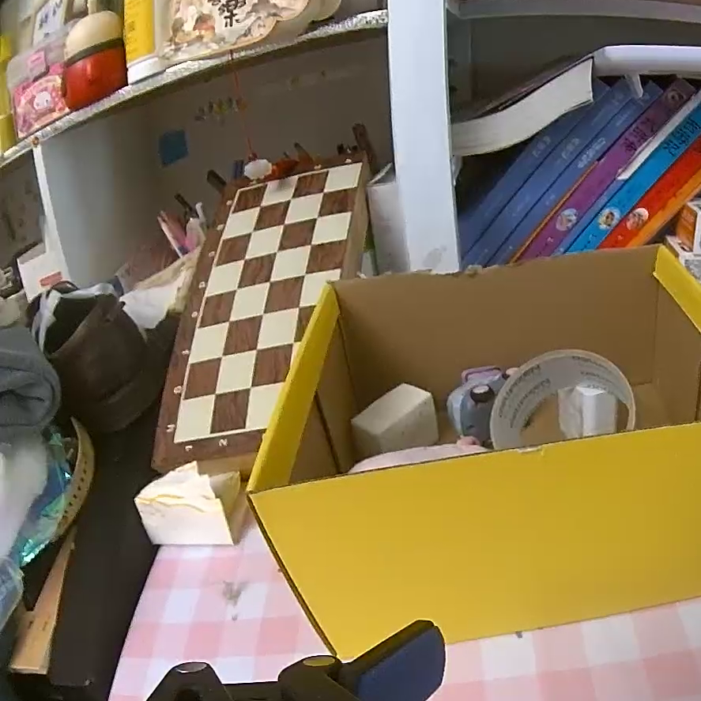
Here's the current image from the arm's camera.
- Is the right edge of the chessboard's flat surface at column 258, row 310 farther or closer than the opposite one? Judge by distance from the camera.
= Closer.
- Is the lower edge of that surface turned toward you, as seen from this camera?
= Yep.
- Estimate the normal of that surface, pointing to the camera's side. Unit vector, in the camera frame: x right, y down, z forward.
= x=-0.30, y=-0.52, z=-0.80
